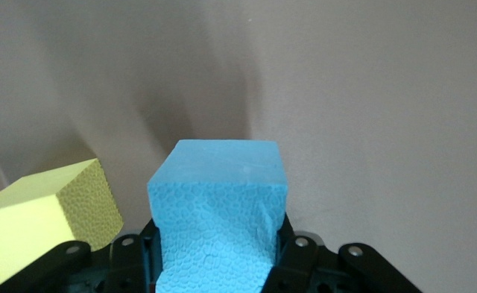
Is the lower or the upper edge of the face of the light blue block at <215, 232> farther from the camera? Lower.
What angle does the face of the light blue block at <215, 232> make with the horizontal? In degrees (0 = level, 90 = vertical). 3°.
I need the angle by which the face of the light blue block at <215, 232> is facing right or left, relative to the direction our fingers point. 0°.
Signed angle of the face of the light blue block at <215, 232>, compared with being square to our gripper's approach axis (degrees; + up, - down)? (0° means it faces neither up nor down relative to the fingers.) -8
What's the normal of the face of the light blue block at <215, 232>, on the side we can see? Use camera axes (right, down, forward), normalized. x=0.00, y=0.32, z=-0.95
